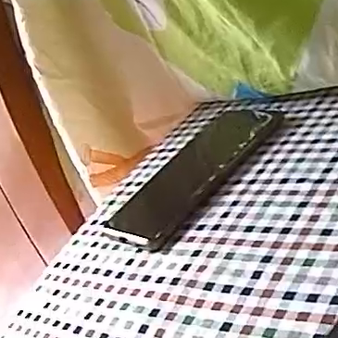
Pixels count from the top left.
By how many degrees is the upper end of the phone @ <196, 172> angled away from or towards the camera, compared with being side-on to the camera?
away from the camera by 30 degrees

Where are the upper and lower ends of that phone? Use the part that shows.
<272, 97> and <124, 252>

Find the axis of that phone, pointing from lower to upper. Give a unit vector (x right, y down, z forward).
[0.66, -0.60, 0.46]

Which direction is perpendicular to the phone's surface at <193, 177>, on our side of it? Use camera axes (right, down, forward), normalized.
[-0.45, -0.80, -0.39]

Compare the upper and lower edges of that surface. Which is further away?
the upper edge

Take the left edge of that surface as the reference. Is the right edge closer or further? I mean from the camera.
closer

